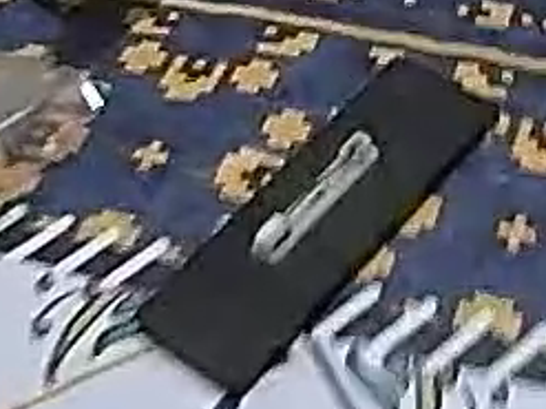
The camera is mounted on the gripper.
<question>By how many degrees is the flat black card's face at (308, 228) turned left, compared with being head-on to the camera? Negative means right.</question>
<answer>8</answer>
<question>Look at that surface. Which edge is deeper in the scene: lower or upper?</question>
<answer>Upper.</answer>
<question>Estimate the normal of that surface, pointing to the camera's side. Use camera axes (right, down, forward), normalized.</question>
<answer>x=-0.13, y=-0.60, z=-0.79</answer>
